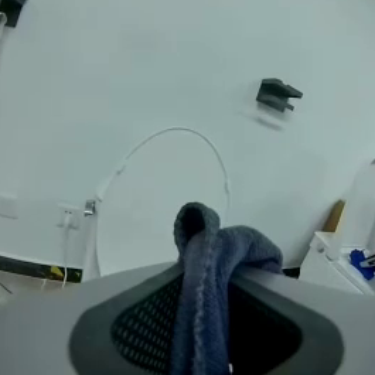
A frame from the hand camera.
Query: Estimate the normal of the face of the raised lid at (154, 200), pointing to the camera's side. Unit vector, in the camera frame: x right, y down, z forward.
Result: [0.34, 0.20, -0.92]
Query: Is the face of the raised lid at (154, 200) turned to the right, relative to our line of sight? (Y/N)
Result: Y
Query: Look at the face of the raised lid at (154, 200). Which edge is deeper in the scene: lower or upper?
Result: Lower.
